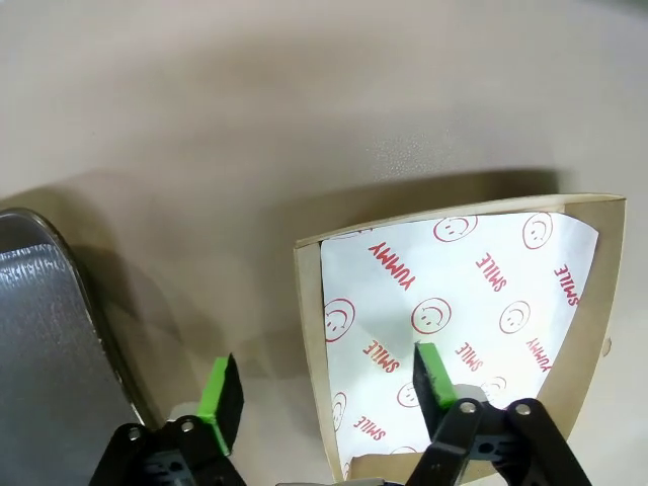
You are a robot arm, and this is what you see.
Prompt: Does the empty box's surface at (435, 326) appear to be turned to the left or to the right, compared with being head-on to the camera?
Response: To the right

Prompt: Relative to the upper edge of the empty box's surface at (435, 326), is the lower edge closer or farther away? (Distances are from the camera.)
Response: Farther away

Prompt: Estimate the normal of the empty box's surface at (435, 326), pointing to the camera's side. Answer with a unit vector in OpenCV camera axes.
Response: (0.08, 0.32, -0.94)

